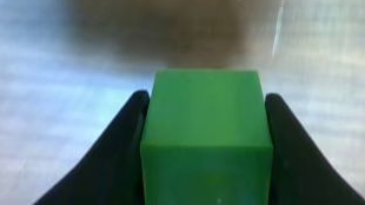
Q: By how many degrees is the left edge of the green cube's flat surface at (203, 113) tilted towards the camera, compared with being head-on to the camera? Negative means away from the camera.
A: 2
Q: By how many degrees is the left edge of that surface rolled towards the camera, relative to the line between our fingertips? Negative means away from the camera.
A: 1
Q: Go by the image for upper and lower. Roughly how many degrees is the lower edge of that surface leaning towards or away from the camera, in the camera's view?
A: Towards the camera by 44°
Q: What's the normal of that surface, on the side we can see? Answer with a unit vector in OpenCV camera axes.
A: (0.00, -0.71, -0.70)
